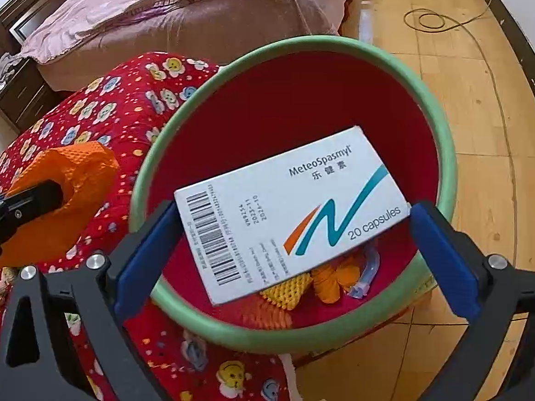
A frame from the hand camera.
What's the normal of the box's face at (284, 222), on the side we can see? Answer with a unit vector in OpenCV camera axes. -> x=0.00, y=-0.27, z=-0.96
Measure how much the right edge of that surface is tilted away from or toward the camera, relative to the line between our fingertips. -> Away from the camera by 5 degrees.
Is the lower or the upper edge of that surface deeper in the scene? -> The upper edge.
